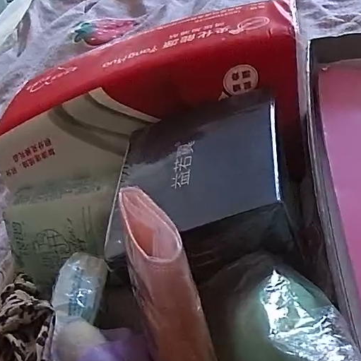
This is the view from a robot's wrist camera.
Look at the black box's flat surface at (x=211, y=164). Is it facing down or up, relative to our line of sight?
Up.

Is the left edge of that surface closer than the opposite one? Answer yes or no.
No.

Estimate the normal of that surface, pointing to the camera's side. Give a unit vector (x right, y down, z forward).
[-0.39, -0.69, -0.61]

